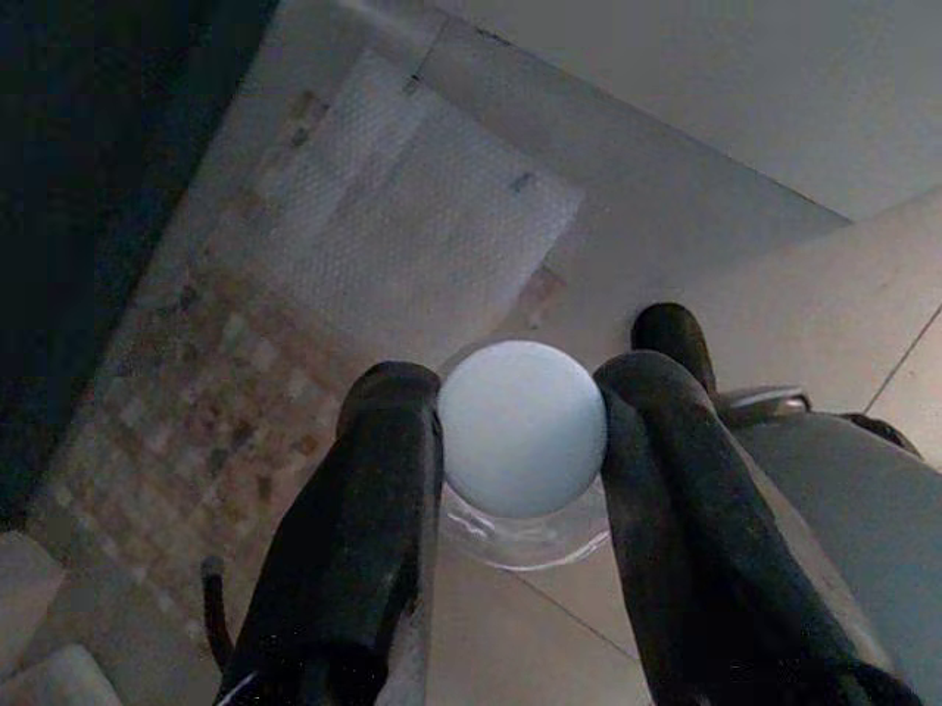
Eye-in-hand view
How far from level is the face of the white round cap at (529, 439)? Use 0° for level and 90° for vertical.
17 deg
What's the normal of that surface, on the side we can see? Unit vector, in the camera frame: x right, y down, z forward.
x=-0.03, y=-0.14, z=-0.99
